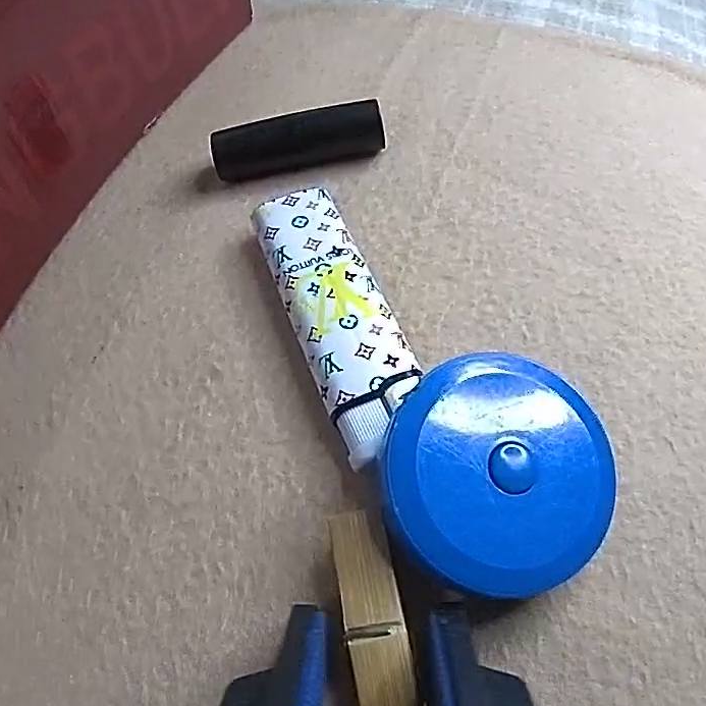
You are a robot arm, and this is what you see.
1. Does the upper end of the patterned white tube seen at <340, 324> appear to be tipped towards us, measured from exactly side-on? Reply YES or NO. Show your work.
Ends: upper <291, 191>; lower <388, 459>
Axis, lower to upper (right, down, forward): (-0.30, -0.81, 0.50)
Result: NO
